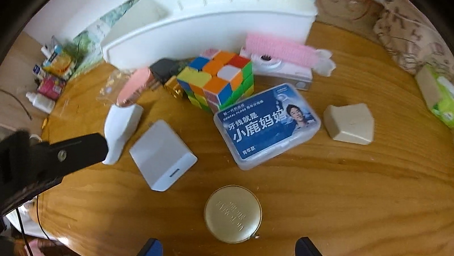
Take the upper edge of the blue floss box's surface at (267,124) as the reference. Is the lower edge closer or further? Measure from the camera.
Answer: closer
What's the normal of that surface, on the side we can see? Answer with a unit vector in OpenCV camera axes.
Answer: x=-0.15, y=-0.42, z=-0.89
